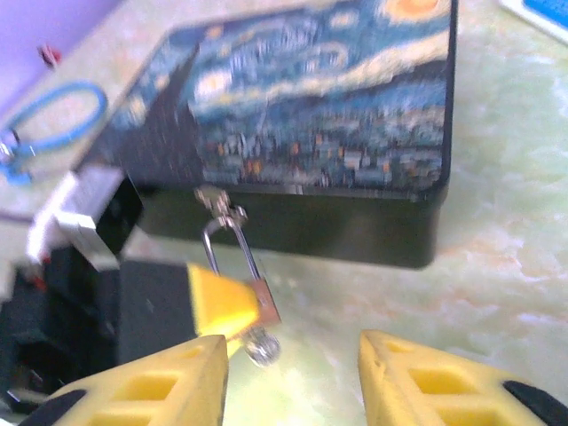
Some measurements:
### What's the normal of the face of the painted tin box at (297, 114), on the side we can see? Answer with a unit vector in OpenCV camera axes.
x=-0.30, y=-0.52, z=-0.80

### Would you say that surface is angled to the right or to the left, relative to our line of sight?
to the left

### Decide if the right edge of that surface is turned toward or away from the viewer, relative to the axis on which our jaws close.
toward the viewer

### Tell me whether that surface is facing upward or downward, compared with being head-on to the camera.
upward

